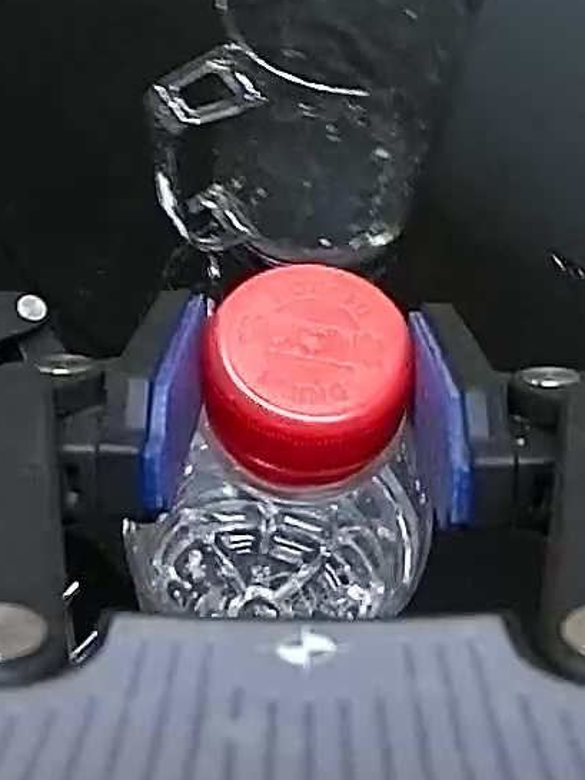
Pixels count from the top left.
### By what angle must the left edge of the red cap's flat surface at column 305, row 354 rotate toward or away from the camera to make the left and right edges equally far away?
Turn it away from the camera by 4 degrees.

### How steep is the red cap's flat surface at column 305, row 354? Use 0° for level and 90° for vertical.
11 degrees.

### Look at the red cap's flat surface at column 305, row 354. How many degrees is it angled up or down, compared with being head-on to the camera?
Up by 40 degrees.

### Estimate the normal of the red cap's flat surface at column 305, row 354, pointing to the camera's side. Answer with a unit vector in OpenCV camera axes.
x=0.05, y=-0.62, z=-0.78

